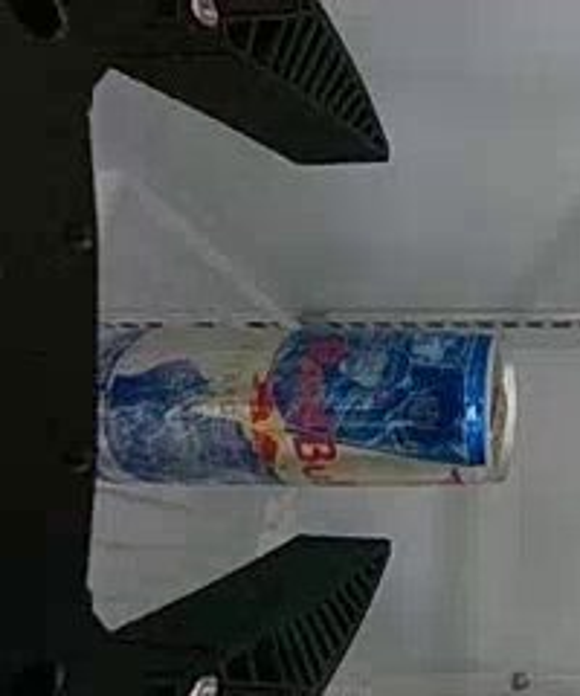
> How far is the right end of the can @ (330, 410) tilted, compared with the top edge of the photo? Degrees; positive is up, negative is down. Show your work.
Ends: right (515, 410); left (94, 409)
Result: 0
